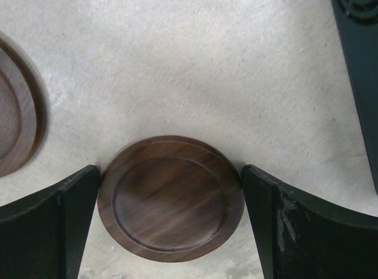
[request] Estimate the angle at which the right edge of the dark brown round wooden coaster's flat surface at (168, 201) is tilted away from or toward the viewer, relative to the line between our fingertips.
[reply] 1 deg toward the viewer
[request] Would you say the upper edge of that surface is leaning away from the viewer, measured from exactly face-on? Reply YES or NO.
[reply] NO
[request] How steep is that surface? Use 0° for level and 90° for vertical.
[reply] 2 deg
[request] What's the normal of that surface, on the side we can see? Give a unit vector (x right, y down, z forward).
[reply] x=0.05, y=0.32, z=-0.94
